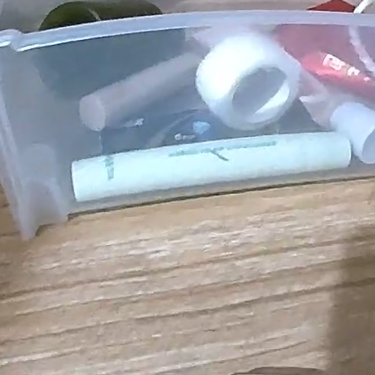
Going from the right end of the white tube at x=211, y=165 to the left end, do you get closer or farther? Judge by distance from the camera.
closer
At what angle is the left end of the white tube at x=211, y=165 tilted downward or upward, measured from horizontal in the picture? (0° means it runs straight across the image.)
7 deg down
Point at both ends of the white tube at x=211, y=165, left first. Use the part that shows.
x=72, y=186 and x=352, y=151
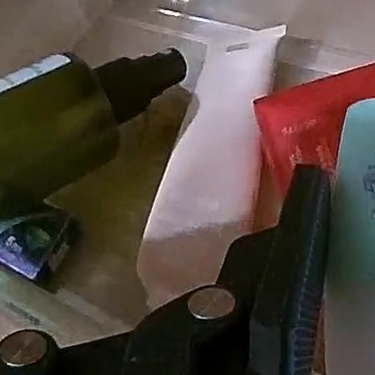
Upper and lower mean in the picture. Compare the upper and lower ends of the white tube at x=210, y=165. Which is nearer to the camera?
lower
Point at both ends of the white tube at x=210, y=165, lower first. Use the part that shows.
x=169, y=314 and x=257, y=17
